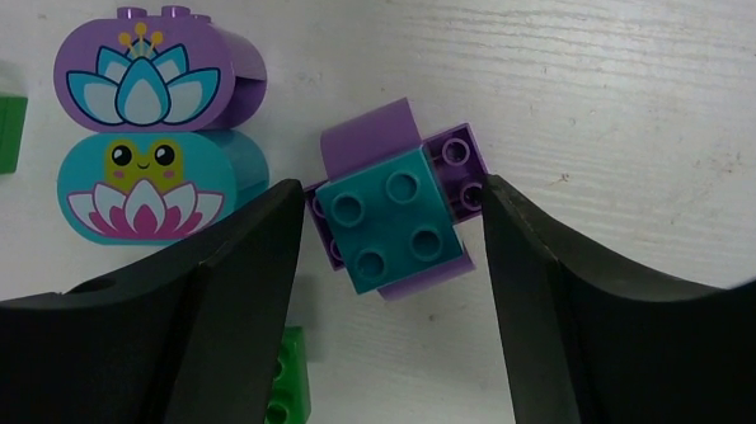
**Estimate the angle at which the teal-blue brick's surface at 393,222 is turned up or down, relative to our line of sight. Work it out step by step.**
Normal (right, down, forward): x=-0.11, y=0.18, z=-0.98
Result: Down by 12°.

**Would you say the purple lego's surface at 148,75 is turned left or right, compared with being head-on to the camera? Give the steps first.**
Normal (right, down, forward): x=-0.12, y=0.20, z=-0.97
Result: Left.

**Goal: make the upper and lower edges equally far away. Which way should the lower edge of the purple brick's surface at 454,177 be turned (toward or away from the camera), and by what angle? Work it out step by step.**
Normal (right, down, forward): x=-0.14, y=0.17, z=-0.98
Result: Turn it toward the camera by 6°.

